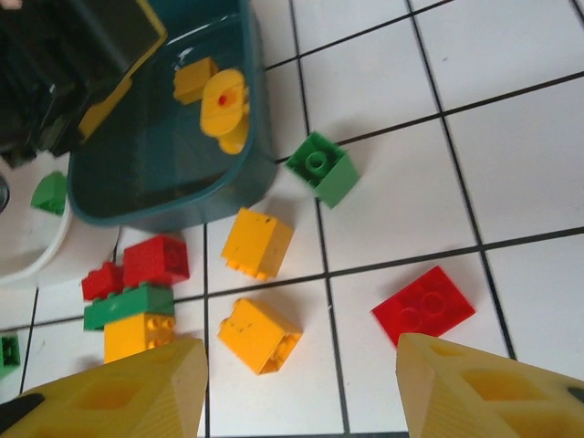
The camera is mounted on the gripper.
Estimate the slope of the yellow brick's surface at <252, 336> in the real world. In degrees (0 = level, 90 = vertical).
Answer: 0°
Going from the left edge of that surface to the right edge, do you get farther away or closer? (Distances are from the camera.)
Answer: closer
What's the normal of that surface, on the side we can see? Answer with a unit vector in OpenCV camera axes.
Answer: x=-0.37, y=-0.30, z=-0.88
